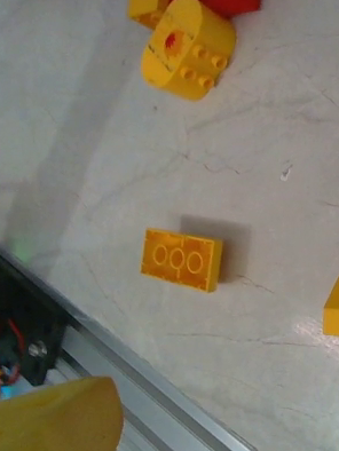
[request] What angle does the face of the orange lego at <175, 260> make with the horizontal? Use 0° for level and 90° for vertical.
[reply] 2°
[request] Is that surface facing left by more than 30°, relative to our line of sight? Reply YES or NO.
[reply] YES
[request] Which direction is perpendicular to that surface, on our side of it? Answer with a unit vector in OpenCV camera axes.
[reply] x=-0.75, y=-0.04, z=-0.66
